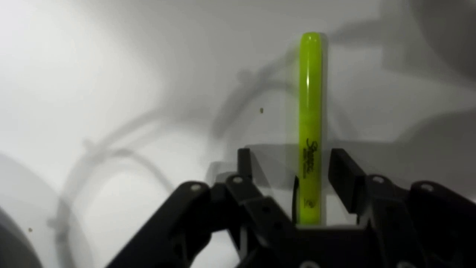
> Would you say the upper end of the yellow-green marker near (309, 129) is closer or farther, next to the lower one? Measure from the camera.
Closer
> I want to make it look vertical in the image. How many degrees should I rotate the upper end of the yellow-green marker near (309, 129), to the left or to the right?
Turn it 1° left
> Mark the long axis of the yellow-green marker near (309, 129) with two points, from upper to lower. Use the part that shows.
(311, 32) and (308, 224)
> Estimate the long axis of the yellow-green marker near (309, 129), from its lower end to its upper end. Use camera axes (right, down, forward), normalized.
x=-0.04, y=-0.98, z=-0.21
